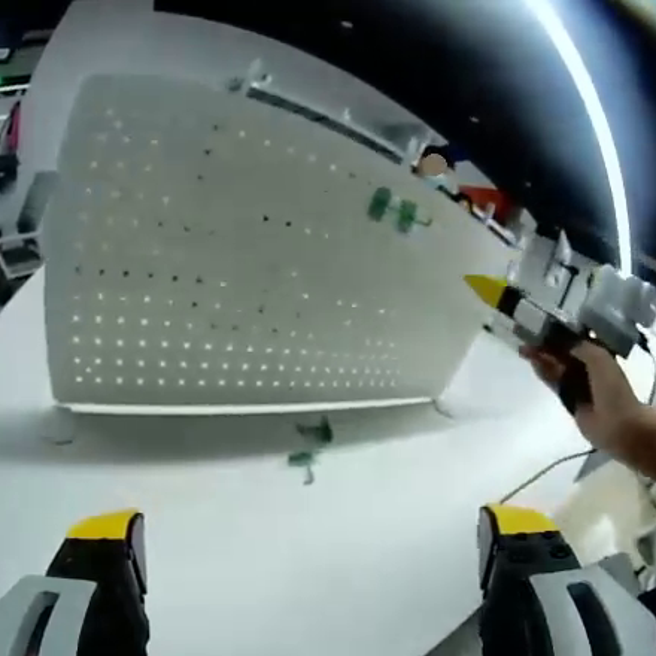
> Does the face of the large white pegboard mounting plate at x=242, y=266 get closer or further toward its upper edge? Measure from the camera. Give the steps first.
Normal (right, down, forward): [0.47, 0.47, -0.74]
Result: closer
